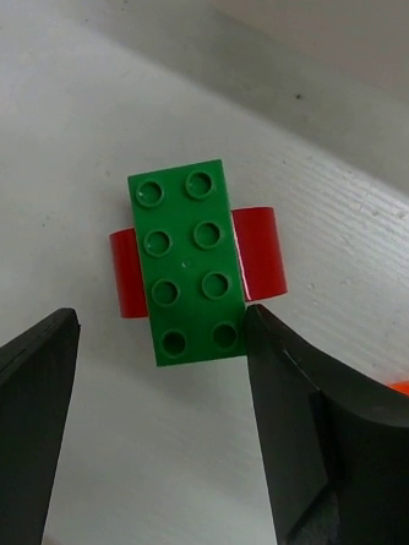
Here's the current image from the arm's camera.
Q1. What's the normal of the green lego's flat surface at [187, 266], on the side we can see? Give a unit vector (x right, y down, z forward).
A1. x=-0.07, y=0.01, z=-1.00

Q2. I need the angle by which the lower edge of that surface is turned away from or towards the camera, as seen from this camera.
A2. 0 degrees

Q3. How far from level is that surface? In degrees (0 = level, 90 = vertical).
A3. 1 degree

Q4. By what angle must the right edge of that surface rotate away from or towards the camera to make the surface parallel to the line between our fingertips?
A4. turn it away from the camera by 7 degrees

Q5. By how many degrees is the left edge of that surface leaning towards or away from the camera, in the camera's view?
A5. away from the camera by 6 degrees

